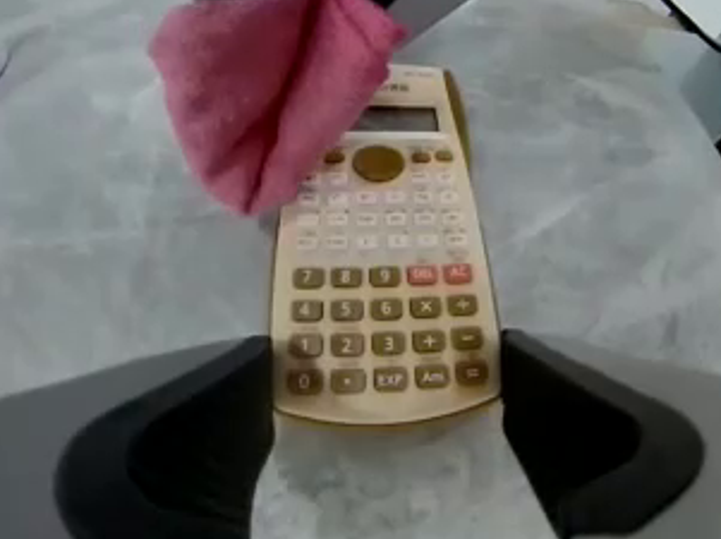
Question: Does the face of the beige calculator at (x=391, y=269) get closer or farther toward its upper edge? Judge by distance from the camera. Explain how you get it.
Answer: Normal (right, down, forward): [0.03, -0.30, -0.95]
Result: farther

